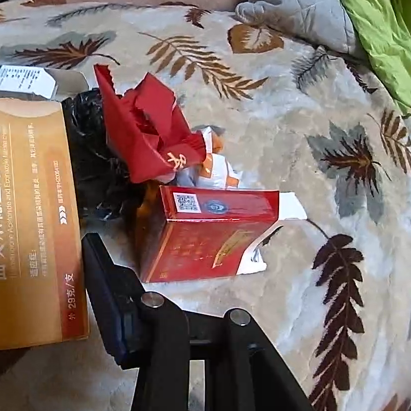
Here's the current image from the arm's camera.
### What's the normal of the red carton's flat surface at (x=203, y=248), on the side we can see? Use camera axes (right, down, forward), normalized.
[0.32, 0.73, -0.60]

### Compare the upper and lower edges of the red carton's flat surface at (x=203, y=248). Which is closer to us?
Upper.

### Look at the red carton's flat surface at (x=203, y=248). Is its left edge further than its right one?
No.

